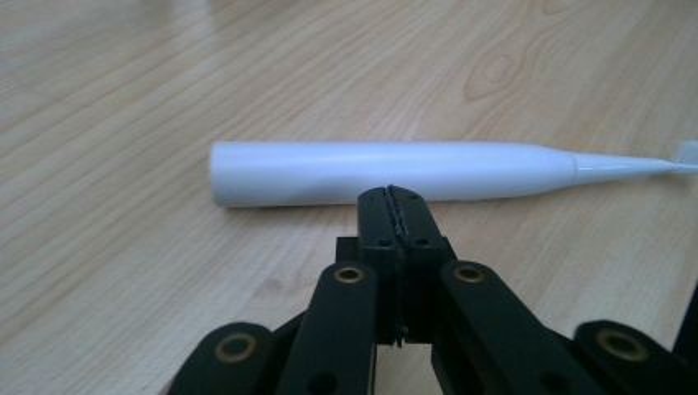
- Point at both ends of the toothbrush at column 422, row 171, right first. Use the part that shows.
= column 697, row 166 and column 209, row 174
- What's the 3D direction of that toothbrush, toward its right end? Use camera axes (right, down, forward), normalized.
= x=0.99, y=-0.03, z=0.17
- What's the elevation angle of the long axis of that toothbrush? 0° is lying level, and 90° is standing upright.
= 1 deg
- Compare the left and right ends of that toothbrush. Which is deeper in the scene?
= right
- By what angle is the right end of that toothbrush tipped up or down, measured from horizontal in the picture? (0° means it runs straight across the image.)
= 1 deg up
